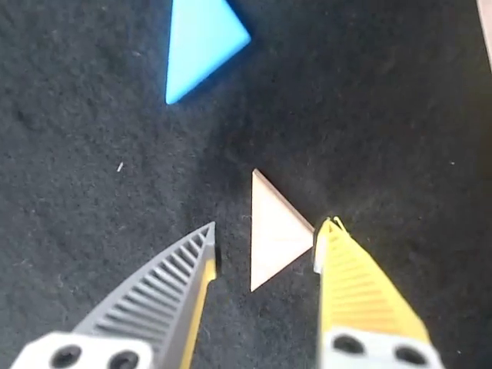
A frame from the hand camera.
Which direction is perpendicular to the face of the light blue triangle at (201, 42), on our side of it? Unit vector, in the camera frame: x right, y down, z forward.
[-0.05, 0.39, -0.92]
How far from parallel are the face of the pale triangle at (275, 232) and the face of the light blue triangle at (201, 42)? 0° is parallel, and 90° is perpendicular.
3 degrees
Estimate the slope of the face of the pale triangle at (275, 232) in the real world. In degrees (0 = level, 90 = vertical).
2 degrees
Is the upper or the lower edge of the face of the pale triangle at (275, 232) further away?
Lower
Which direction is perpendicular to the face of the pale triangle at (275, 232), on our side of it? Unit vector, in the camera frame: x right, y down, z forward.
[-0.08, 0.35, -0.93]
